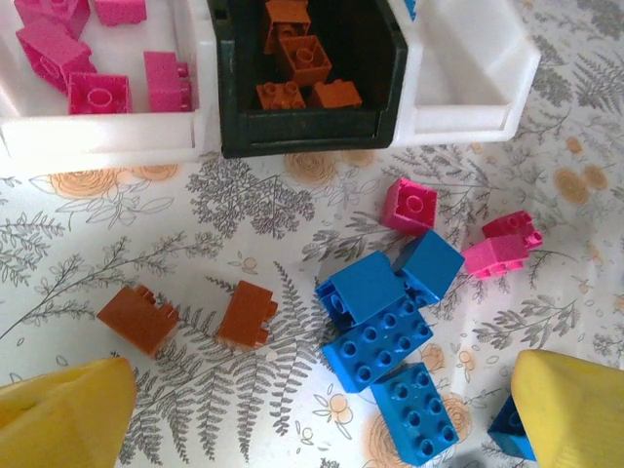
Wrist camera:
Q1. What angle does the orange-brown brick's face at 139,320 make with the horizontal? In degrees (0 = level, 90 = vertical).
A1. 0 degrees

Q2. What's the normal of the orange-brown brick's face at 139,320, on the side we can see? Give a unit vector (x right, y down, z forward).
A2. (0.29, -0.36, -0.89)

